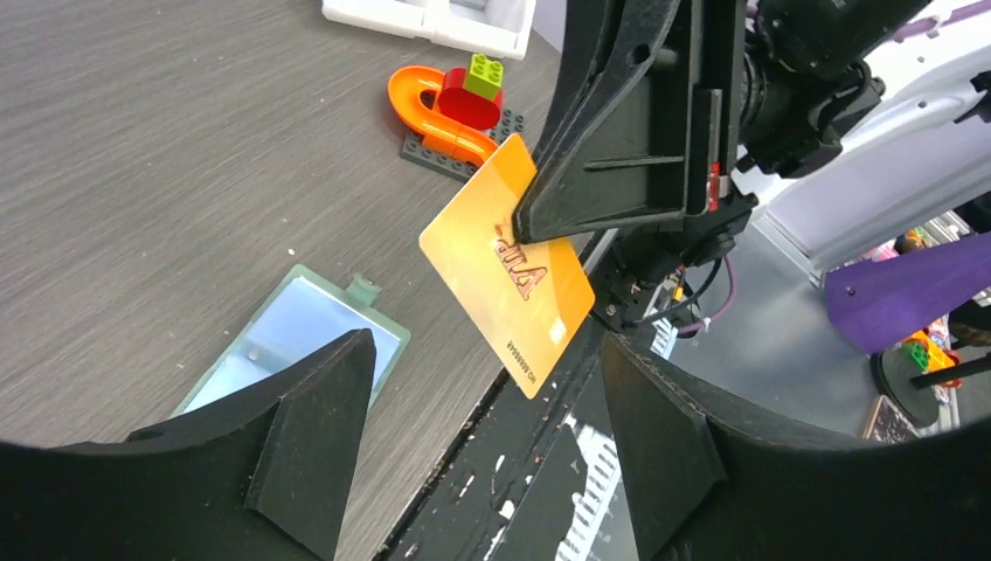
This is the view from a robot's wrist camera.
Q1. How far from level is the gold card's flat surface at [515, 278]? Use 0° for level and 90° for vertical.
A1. 36°.

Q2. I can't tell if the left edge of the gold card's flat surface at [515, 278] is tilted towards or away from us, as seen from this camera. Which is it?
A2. Towards us.

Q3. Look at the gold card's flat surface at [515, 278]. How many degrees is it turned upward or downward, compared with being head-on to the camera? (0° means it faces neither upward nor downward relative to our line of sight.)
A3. Downward by 8°.

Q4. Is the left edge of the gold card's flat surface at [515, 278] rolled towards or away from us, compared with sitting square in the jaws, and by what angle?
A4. Towards us by 44°.

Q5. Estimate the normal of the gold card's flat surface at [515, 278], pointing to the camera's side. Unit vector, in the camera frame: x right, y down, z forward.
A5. x=0.70, y=0.10, z=-0.71

